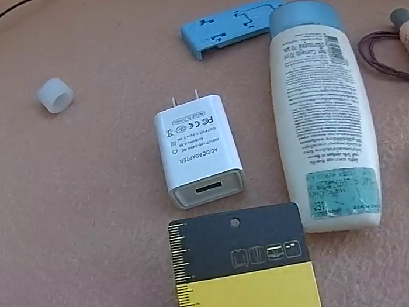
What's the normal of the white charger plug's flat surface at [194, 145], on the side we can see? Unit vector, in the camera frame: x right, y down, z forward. (-0.27, -0.51, -0.82)
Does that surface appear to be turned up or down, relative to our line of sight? up
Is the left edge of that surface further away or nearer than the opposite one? further away
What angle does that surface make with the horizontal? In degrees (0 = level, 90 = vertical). 3 degrees
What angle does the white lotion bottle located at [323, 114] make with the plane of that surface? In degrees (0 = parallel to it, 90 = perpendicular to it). 1 degree
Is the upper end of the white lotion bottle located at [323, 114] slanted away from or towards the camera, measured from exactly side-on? away from the camera
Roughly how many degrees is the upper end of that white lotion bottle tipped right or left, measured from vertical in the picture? 10 degrees left
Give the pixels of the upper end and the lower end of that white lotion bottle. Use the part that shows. [299, 0] and [341, 230]
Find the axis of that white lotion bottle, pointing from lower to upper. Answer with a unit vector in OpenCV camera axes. (0.00, -0.86, 0.51)
